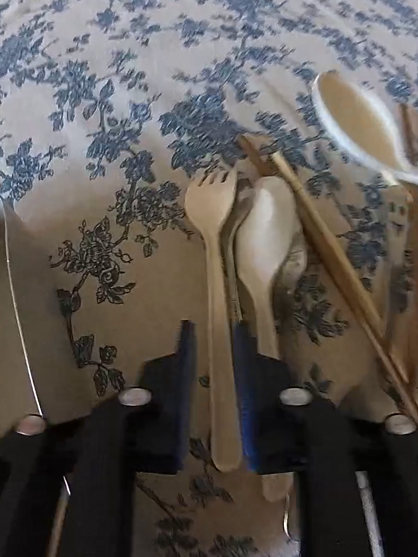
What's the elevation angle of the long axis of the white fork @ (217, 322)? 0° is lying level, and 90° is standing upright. 5°
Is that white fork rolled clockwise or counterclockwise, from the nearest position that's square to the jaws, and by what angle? 5° CCW
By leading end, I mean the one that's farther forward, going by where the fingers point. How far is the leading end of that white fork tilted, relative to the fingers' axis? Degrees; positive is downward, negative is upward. -56
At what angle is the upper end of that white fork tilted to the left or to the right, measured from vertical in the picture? 4° left
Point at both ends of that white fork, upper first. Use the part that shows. (206, 171) and (229, 471)
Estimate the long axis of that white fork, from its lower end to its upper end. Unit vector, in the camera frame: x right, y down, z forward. (-0.07, -0.97, 0.22)
